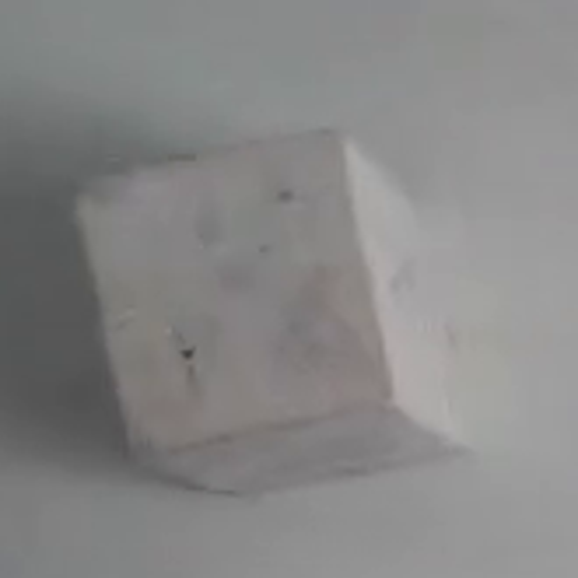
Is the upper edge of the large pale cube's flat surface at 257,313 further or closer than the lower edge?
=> Further.
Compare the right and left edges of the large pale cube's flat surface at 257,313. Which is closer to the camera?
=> Right.
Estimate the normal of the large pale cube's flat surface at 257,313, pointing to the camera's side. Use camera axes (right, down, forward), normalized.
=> (-0.34, -0.26, -0.90)
